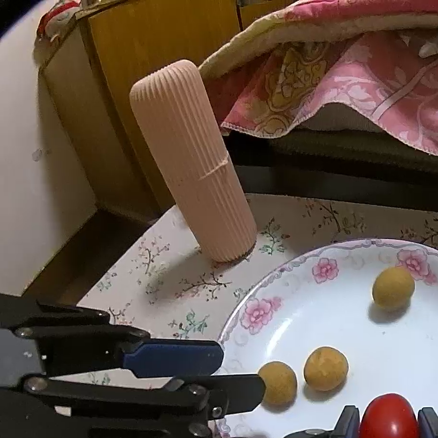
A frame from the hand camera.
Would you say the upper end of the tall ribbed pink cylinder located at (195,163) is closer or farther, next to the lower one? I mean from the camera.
Closer.
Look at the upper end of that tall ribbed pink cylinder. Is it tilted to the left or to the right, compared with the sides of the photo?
To the left.
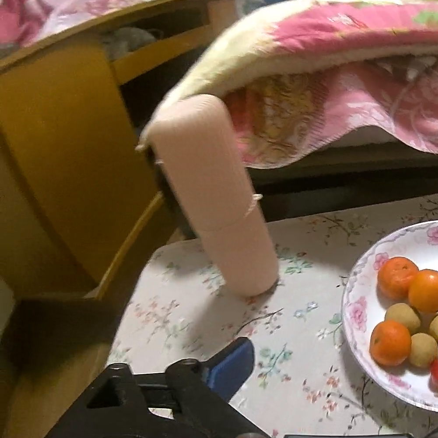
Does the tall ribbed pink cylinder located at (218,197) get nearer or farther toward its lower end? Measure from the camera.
Farther.
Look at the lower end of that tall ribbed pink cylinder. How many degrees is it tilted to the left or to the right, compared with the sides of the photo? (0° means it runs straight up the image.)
24 degrees to the right.
